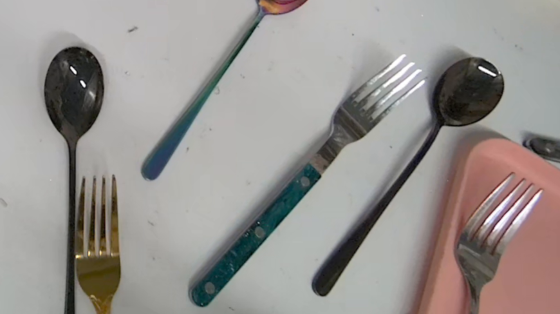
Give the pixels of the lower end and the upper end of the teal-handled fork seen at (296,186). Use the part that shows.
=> (194,303) and (409,57)
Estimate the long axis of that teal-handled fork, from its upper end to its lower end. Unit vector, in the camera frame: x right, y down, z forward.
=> x=-0.55, y=0.61, z=-0.57
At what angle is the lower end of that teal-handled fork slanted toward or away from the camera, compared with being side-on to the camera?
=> toward the camera by 37°
